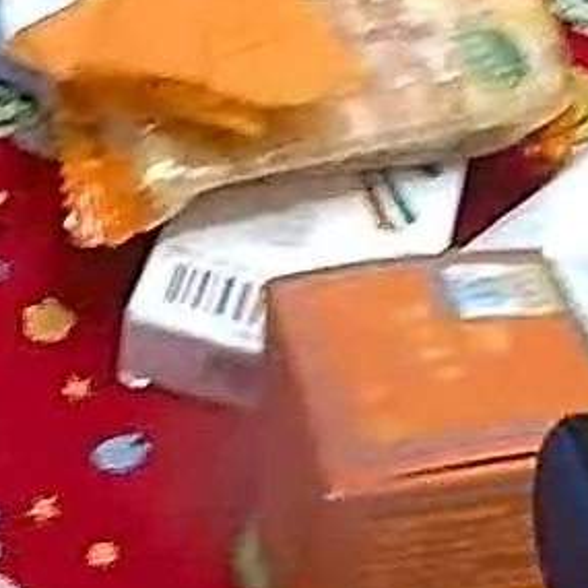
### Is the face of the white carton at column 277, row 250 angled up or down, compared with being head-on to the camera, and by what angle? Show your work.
Normal (right, down, forward): x=0.16, y=-0.58, z=-0.80
Result: 38° up

